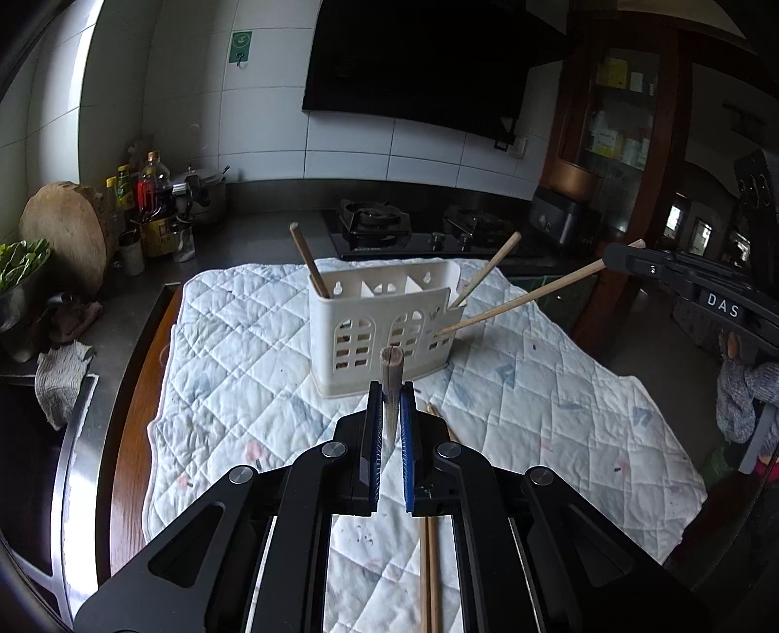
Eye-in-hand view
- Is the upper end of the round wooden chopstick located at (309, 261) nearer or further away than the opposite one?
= Nearer
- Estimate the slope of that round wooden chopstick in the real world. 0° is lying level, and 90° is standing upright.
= 63°
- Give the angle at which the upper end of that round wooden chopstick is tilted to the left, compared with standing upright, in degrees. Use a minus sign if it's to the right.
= 18
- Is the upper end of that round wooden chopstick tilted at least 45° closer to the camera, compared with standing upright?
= No
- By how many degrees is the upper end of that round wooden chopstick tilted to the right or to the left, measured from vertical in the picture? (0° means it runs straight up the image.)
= To the left by 24°
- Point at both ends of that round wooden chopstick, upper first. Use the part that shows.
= (292, 222) and (326, 300)
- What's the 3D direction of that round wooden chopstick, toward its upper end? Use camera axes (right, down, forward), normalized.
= x=-0.09, y=-0.51, z=-0.86
